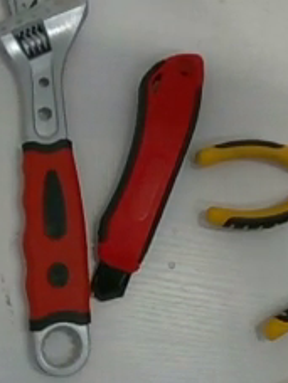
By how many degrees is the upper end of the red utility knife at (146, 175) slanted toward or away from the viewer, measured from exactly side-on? 13° away
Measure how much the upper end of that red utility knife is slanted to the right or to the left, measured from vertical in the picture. 18° right
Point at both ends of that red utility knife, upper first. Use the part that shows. (186, 51) and (105, 301)
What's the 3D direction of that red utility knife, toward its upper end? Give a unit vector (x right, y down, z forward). x=0.30, y=-0.93, z=0.19
